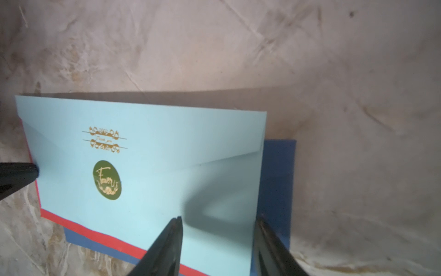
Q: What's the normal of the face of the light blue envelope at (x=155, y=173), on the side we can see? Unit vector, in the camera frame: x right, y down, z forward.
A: [-0.28, 0.21, -0.94]
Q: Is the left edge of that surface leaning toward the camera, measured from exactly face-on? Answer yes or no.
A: no
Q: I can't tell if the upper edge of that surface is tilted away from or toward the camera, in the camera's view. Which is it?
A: toward the camera
